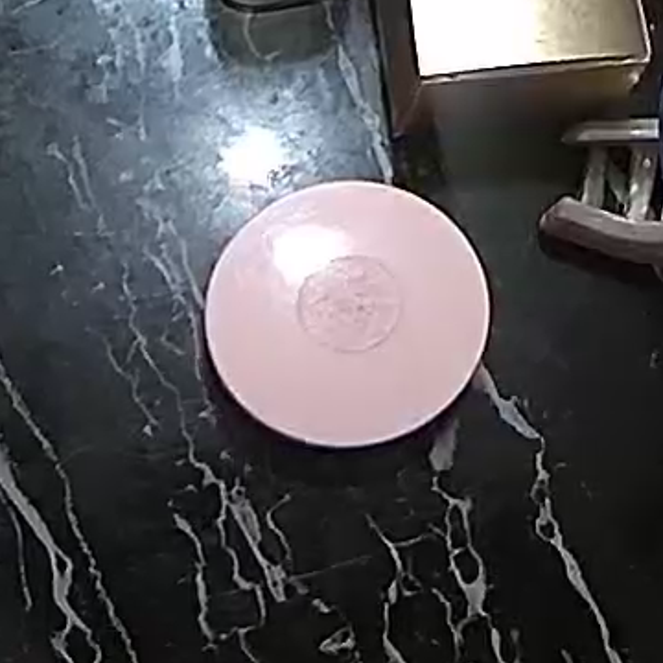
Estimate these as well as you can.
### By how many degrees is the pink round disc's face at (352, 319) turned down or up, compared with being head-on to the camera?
8 degrees up

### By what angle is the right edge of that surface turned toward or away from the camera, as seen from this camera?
6 degrees away

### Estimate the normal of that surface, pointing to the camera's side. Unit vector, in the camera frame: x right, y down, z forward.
(0.08, -0.13, -0.99)

